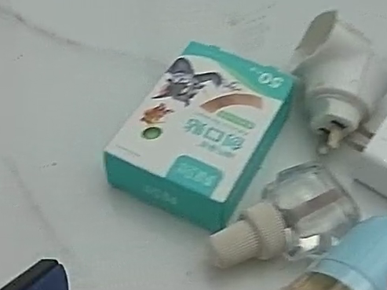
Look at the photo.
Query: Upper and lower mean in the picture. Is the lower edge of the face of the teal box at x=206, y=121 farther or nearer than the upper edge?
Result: Nearer
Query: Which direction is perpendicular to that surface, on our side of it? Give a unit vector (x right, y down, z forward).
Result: (0.01, -0.63, -0.78)
